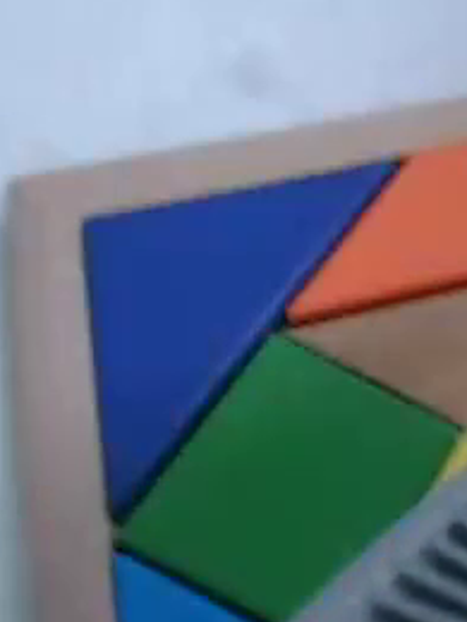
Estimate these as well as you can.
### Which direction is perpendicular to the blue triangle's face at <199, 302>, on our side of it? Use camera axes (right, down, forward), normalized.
(-0.20, -0.30, -0.93)

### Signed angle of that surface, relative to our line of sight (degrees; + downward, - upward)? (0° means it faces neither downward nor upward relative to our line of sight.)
-19

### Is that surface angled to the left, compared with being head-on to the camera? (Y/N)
Y

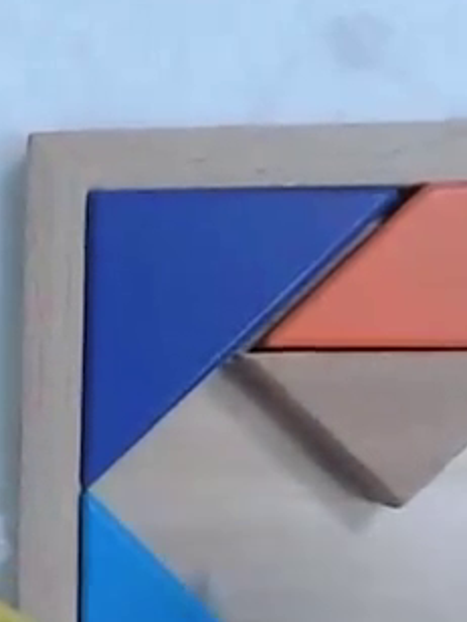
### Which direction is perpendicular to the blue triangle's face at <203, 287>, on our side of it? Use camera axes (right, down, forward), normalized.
(0.16, -0.14, -0.98)

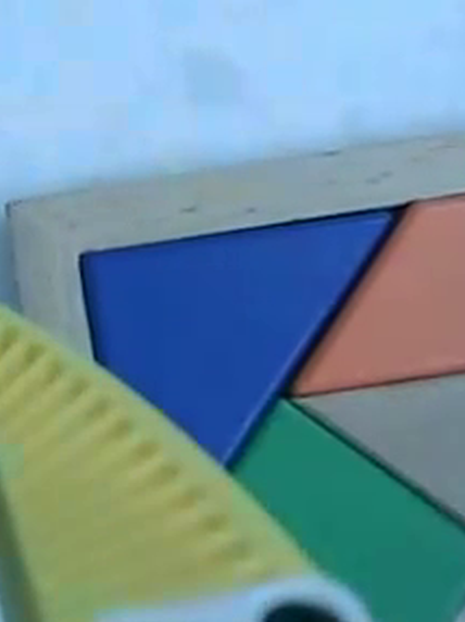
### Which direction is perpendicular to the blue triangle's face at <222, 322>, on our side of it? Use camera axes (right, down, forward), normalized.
(0.21, -0.09, -0.97)

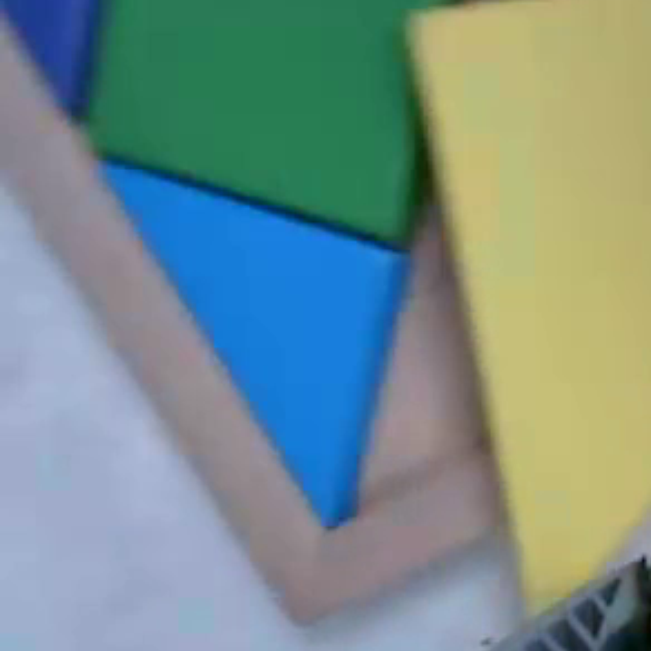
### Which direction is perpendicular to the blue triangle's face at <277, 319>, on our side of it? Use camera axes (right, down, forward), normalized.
(-0.40, 0.10, -0.91)

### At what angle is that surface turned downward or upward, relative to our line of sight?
6° down

